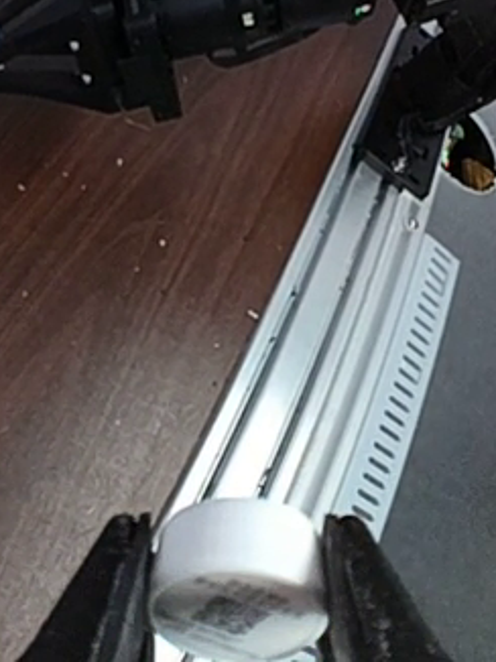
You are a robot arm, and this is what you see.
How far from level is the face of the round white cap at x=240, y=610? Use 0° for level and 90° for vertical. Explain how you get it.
Normal (right, down, forward): (-0.01, 0.59, -0.80)
Up: (0.49, -0.29, -0.82)
Result: 61 deg
